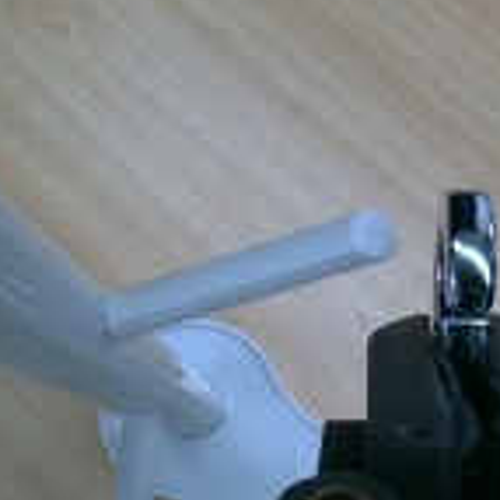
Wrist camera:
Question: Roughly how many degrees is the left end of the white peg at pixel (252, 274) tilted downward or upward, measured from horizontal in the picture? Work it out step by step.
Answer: Ends: left (105, 322); right (392, 229)
Result: 18 degrees downward

